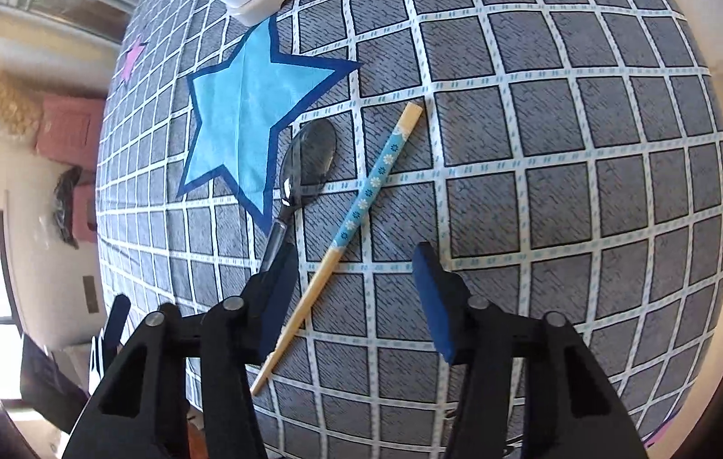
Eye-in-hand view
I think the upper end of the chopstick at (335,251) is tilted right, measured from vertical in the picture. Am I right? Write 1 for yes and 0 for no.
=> 1
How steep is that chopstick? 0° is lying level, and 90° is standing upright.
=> 1 deg
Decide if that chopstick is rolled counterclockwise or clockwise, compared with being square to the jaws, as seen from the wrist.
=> Clockwise
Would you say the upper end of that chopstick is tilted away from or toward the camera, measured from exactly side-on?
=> Toward
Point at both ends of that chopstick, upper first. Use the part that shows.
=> (415,104) and (252,394)
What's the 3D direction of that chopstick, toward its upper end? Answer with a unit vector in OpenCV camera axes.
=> x=0.47, y=-0.83, z=-0.28
